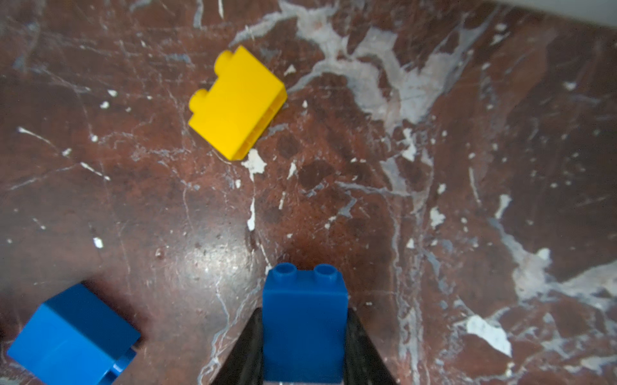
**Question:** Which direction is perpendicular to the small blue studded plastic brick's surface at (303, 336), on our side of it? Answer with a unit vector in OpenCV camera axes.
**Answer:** [0.02, 0.16, -0.99]

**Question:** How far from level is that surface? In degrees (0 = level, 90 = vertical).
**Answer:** 1°

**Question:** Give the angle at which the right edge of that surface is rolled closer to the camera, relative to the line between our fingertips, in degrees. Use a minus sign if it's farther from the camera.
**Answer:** 2

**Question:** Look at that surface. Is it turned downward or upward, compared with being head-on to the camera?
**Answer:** Down

